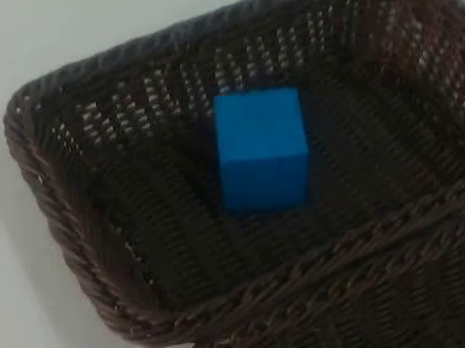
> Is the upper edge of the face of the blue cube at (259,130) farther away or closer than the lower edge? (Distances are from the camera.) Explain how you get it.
Normal (right, down, forward): (-0.02, -0.57, -0.82)
Result: farther away
